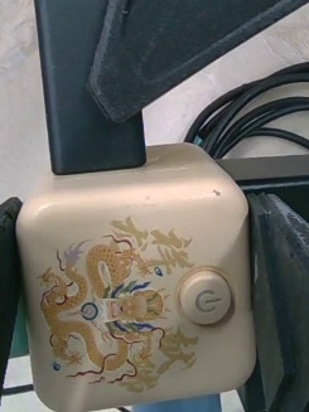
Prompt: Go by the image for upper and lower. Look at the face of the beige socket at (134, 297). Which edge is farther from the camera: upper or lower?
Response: lower

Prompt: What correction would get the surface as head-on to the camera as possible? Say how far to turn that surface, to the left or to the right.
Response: turn it 2° left

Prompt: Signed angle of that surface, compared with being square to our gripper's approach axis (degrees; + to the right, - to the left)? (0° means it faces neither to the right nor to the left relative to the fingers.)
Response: 7

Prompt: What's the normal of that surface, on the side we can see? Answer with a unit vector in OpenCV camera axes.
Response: x=0.06, y=0.26, z=-0.96

